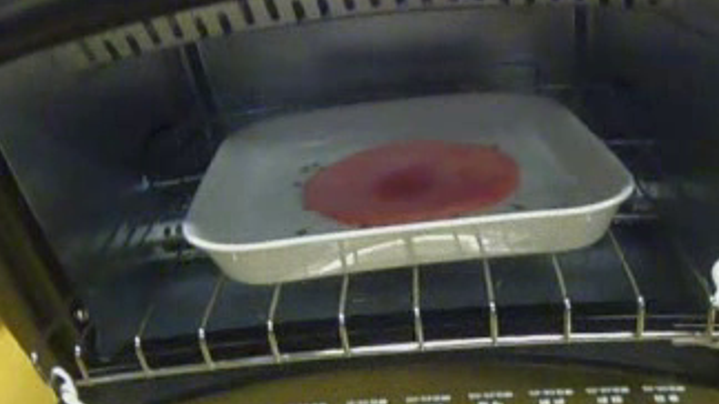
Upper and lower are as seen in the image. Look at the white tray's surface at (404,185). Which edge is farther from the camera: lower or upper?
Upper.
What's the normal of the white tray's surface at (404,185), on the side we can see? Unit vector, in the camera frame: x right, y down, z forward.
[-0.15, -0.86, -0.48]
